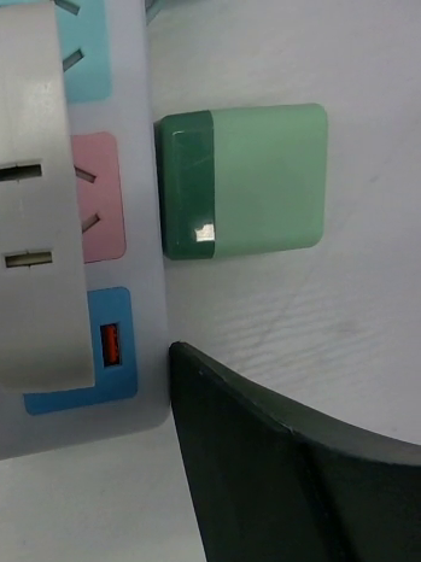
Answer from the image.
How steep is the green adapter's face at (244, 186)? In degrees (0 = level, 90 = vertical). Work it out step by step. Normal (right, down, forward): [0.34, 0.16, -0.93]
Up: [0.18, 0.11, -0.98]
Result: 10 deg
